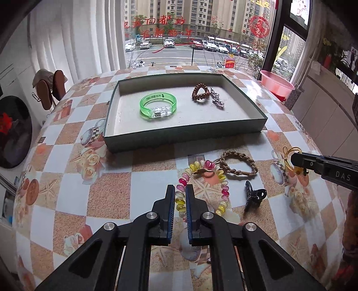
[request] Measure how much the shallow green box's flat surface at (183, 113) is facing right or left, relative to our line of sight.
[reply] 5 degrees right
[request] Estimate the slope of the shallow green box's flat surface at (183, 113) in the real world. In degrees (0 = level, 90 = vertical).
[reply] 0 degrees
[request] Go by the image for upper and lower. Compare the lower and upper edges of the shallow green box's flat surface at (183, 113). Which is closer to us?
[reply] Lower
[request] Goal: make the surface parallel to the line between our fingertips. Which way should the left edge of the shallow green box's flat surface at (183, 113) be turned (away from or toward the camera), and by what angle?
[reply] Turn it 2 degrees away from the camera
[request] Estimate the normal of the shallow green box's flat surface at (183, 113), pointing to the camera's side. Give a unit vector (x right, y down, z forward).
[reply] [0.03, -0.63, -0.77]
